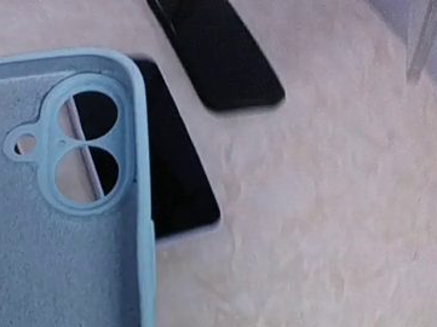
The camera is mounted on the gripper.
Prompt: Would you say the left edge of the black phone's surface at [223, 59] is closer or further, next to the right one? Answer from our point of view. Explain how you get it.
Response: Normal (right, down, forward): x=0.35, y=-0.46, z=-0.81
Result: closer

